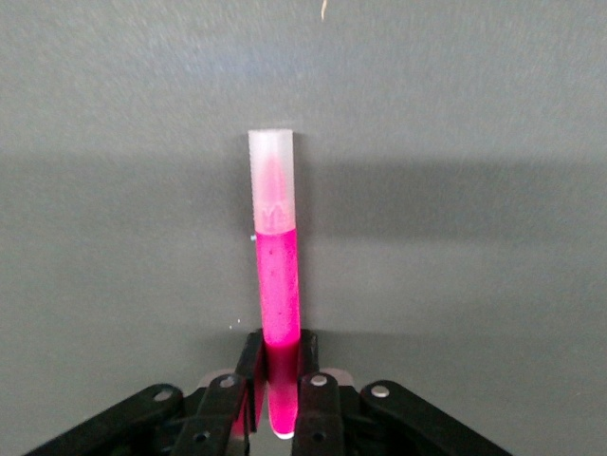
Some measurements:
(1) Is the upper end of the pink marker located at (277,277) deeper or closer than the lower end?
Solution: closer
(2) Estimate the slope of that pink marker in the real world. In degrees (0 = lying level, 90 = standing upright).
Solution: 1°
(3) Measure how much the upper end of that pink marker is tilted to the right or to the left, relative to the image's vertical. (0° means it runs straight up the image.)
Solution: to the left by 2°
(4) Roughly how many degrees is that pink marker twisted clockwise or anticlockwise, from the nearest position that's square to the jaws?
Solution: 0°
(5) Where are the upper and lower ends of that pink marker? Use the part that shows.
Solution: (271,130) and (285,438)
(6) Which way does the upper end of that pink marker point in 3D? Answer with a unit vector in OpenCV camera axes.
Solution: [-0.02, -0.96, -0.28]
